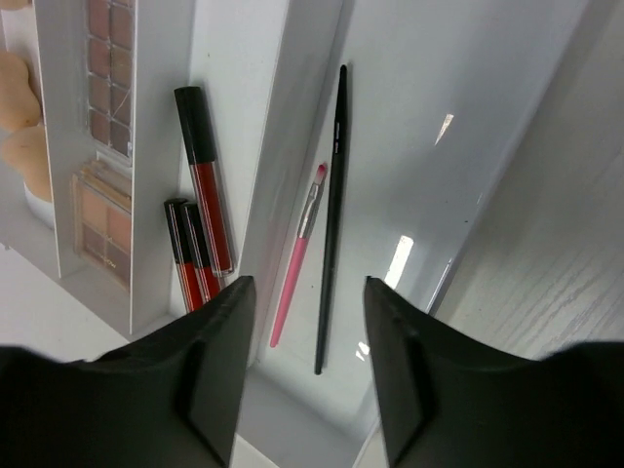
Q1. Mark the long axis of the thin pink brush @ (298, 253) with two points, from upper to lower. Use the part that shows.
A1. (323, 162) and (272, 346)

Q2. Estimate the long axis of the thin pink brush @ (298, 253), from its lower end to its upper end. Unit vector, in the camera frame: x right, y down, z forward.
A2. [0.24, -0.85, -0.47]

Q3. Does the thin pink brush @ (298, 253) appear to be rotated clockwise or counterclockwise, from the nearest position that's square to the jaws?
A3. Clockwise

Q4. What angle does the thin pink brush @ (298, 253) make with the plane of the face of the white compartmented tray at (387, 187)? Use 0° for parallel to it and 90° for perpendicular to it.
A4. 1°

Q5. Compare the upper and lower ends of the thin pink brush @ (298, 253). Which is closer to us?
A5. Upper

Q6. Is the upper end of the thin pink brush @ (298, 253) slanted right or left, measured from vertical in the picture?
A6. Right

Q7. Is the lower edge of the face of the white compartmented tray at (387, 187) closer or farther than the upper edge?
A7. Farther

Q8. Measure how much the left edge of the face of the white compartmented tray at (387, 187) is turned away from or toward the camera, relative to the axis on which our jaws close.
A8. Away by 28°

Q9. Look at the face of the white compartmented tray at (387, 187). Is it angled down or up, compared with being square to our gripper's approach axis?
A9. Up

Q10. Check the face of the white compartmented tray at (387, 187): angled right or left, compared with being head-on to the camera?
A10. Left

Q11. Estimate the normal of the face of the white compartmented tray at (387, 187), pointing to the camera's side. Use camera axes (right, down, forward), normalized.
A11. [-0.48, 0.33, -0.81]

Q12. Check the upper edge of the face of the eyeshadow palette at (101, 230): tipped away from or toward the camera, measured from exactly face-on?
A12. Toward

